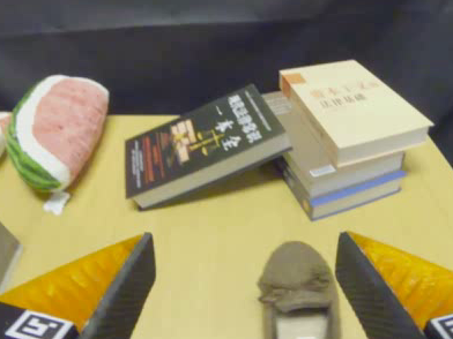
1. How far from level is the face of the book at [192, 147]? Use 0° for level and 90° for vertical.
22°
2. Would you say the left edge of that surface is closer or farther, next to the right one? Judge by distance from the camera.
Farther
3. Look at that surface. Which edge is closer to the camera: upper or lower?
Lower
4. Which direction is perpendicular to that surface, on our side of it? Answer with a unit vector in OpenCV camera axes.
[-0.40, -0.57, -0.72]
